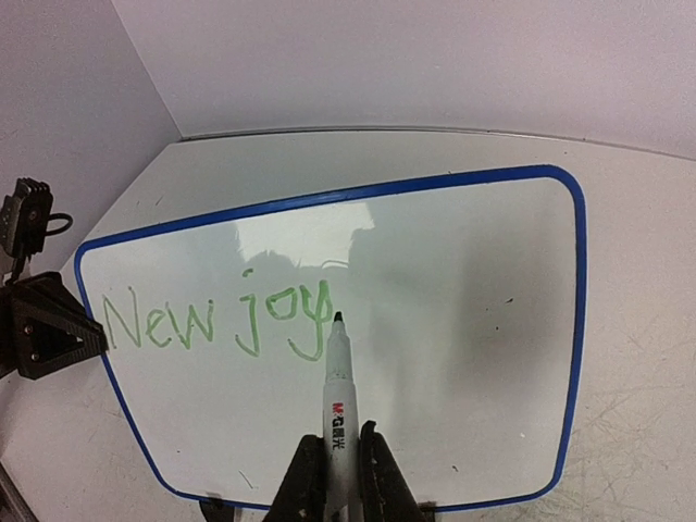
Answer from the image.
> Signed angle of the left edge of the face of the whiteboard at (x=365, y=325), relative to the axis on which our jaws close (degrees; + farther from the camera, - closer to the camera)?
11
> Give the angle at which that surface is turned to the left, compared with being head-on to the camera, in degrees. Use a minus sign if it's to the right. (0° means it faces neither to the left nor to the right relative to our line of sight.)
8
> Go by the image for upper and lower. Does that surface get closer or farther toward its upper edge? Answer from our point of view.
Closer
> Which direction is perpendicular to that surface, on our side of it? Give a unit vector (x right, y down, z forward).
[-0.17, 0.23, -0.96]
